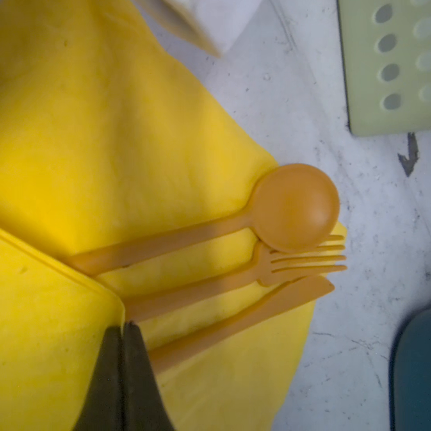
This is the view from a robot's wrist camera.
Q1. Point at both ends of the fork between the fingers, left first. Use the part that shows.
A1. (125, 311) and (345, 249)

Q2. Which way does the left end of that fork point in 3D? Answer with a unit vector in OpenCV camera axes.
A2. (-0.76, 0.14, -0.64)

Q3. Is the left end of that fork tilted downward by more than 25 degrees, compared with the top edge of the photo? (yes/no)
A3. No

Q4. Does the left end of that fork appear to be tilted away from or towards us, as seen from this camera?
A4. Towards us

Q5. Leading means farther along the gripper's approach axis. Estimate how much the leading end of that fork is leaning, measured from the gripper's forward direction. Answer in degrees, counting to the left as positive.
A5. -70

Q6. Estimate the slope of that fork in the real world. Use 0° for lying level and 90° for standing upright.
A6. 1 degree

